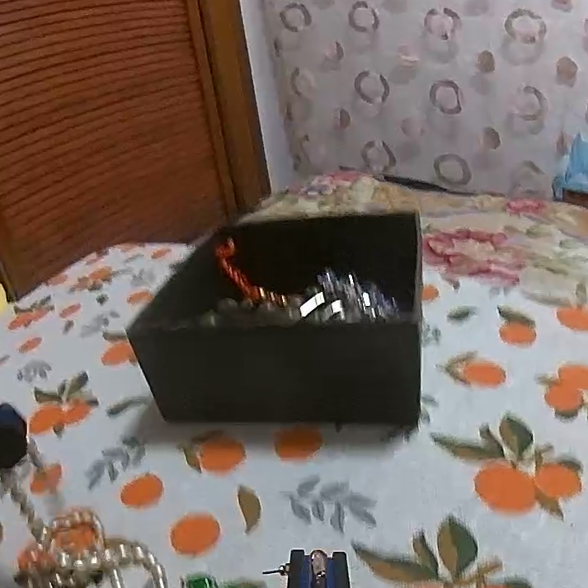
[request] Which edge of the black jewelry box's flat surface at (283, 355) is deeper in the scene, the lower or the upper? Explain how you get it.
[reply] Normal (right, down, forward): [-0.20, 0.49, -0.85]
Result: Lower.
